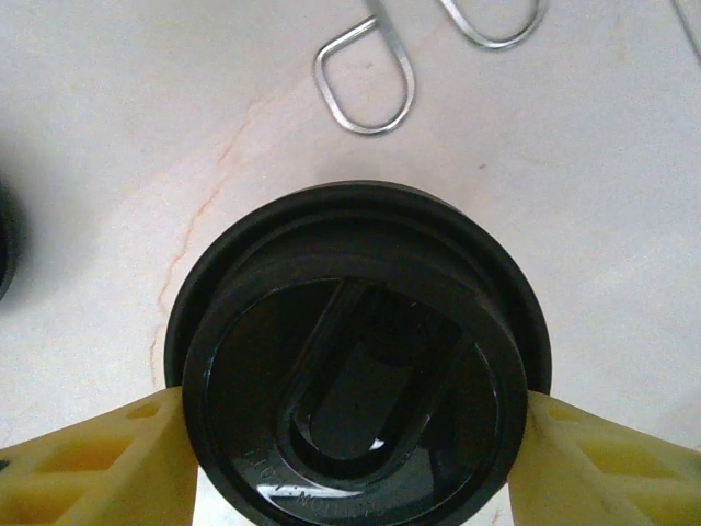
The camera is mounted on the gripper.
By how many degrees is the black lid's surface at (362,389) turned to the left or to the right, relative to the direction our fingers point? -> 3° to the left.
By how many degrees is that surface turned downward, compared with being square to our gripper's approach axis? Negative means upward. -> -13
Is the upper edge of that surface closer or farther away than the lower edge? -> Closer.
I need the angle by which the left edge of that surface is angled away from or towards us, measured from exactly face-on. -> 2° away from us.
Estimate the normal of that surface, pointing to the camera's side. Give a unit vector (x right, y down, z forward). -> [-0.06, 0.24, -0.97]
